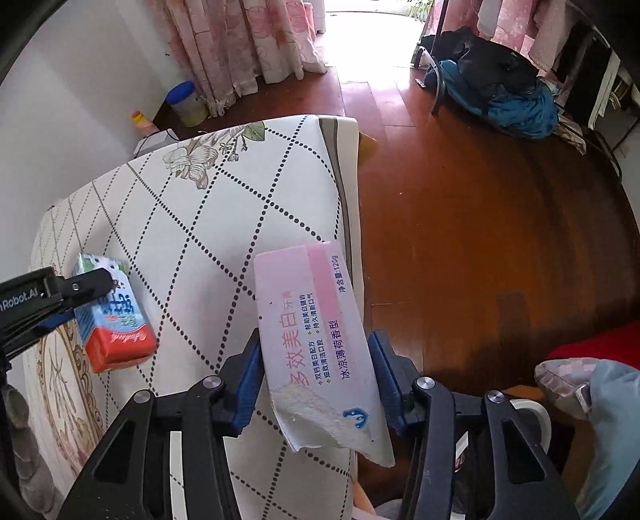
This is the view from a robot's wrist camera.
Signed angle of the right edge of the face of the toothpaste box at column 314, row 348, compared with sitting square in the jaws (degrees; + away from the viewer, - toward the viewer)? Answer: -2
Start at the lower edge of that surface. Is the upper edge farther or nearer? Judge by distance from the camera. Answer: farther
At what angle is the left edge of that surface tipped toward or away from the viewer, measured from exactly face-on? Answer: 3° away
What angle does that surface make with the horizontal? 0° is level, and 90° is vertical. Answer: 14°
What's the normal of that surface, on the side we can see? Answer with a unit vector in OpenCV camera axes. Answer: x=-0.03, y=-0.51, z=-0.86
